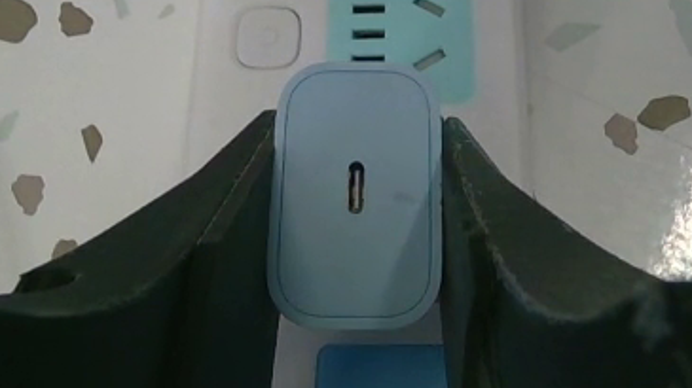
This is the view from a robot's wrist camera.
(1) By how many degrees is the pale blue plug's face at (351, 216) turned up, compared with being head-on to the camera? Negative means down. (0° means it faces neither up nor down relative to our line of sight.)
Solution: 5
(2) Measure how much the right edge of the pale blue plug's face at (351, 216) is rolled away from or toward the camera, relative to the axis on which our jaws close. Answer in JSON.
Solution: {"direction": "toward", "degrees": 3}
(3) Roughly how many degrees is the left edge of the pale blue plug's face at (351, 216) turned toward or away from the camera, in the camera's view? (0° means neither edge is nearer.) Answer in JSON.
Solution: {"direction": "away", "degrees": 6}
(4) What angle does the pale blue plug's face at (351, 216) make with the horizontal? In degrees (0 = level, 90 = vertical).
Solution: 2 deg
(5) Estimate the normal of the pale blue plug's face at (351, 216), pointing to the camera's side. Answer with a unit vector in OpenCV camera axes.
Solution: x=-0.11, y=-0.12, z=-0.99
